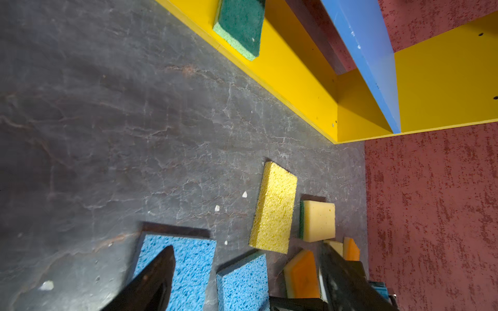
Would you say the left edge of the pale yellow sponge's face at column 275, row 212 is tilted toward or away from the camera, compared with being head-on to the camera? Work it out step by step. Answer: Normal (right, down, forward): (0.67, -0.11, -0.74)
Result: Toward
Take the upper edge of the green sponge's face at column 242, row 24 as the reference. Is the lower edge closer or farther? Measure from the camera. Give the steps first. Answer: Normal (right, down, forward): (0.67, -0.10, -0.74)
Result: Closer
